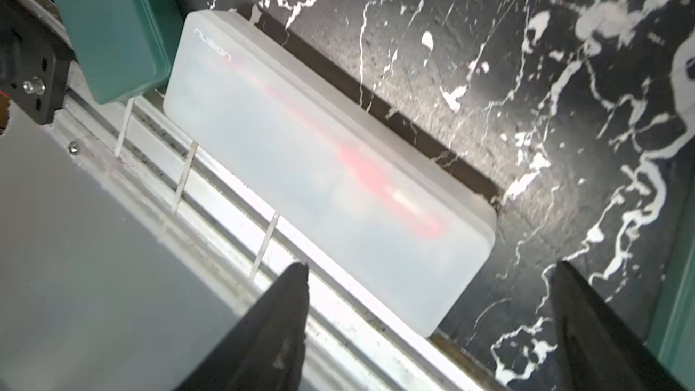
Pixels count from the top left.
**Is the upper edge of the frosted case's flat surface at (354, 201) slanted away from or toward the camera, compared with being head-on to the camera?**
Toward the camera.

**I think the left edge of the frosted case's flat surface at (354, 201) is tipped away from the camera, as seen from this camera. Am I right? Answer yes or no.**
Yes.

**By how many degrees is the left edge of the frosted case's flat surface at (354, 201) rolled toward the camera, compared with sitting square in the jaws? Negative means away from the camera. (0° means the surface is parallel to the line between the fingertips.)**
-19

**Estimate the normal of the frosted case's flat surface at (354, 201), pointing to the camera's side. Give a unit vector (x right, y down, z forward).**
(-0.52, 0.41, -0.75)

